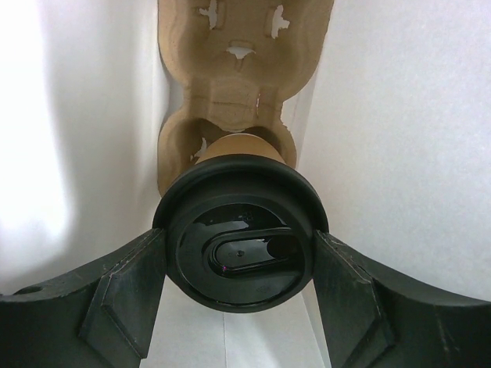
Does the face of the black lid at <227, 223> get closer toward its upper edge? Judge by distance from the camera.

yes

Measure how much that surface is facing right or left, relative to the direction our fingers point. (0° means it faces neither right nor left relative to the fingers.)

left by 2°

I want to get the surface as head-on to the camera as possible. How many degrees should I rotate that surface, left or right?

turn it right by 4°

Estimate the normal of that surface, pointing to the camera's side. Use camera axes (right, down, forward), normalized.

[-0.01, 0.37, -0.93]

